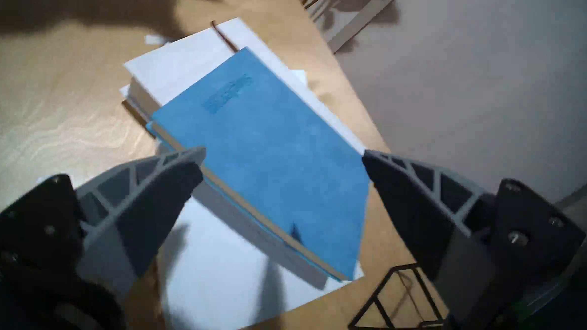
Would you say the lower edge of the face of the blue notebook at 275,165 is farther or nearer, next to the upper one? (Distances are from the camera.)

nearer

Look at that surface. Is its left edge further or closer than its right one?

closer

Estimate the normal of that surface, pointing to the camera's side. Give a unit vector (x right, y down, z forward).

x=0.60, y=-0.34, z=-0.73

